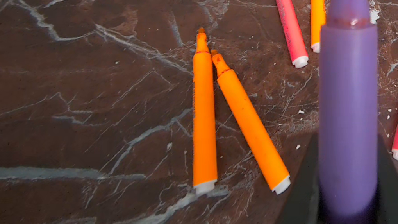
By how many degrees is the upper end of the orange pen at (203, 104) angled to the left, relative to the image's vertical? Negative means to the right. 1
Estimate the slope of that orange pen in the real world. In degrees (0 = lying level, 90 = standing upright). 0 degrees
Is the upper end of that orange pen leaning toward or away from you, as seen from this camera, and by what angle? 16 degrees away
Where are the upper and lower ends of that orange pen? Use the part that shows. (201, 28) and (205, 192)
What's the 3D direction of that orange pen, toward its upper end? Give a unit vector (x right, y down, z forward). x=-0.10, y=-0.97, z=0.24
